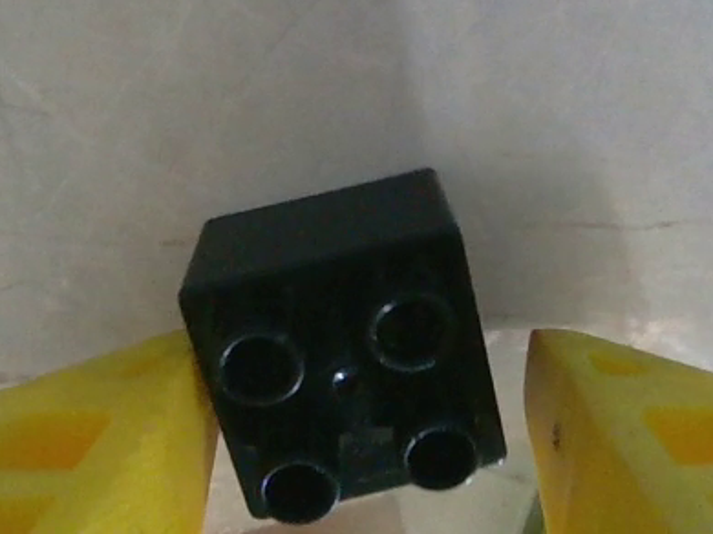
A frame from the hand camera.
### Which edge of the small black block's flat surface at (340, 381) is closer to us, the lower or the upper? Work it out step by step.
Normal (right, down, forward): [0.05, 0.40, -0.91]
Result: the upper edge

